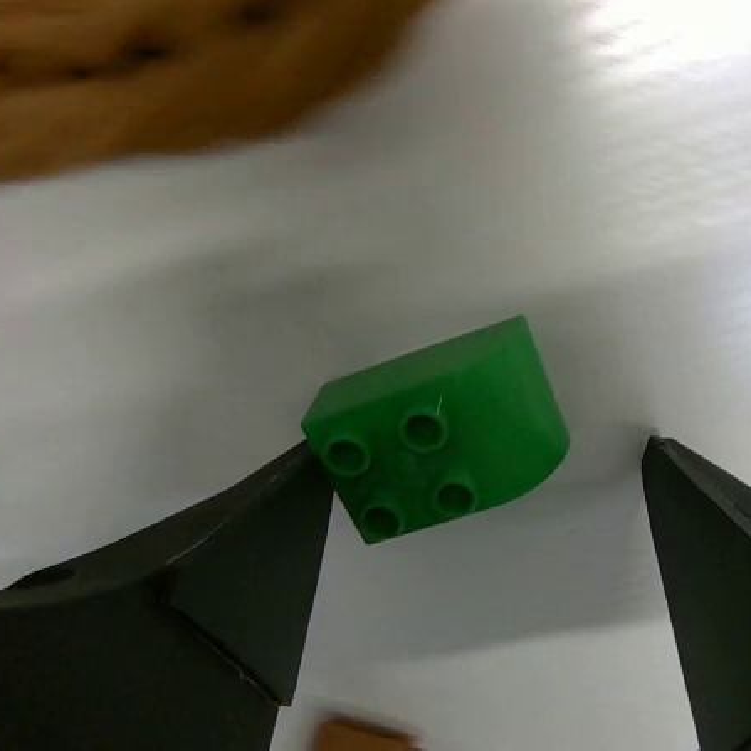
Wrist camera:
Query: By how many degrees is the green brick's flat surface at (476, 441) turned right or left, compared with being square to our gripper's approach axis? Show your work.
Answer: Normal (right, down, forward): x=-0.21, y=0.38, z=-0.90
Fingers: x=0.11, y=-0.77, z=0.62
Result: left by 3 degrees
